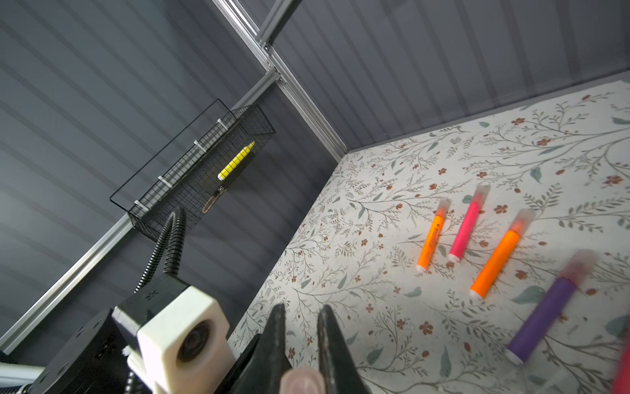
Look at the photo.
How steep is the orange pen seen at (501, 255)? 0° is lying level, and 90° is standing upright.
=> 1°
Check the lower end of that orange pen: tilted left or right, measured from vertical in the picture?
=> Left
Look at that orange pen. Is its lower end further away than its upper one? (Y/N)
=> N
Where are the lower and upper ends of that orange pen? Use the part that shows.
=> (473, 298) and (530, 209)
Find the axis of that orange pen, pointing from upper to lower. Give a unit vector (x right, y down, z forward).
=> [-0.66, 0.73, -0.18]
